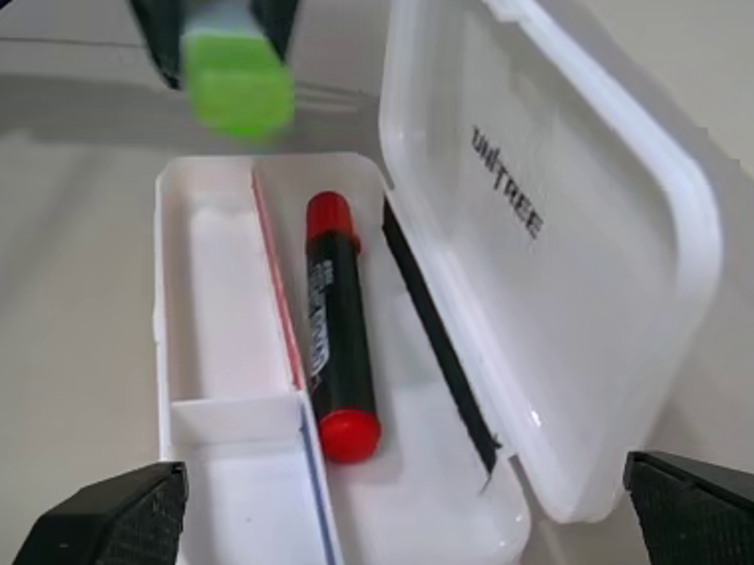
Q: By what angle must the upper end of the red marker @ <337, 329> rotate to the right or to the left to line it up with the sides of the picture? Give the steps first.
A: Ends: upper <326, 192>; lower <349, 463>
Result: Turn it right by 5 degrees.
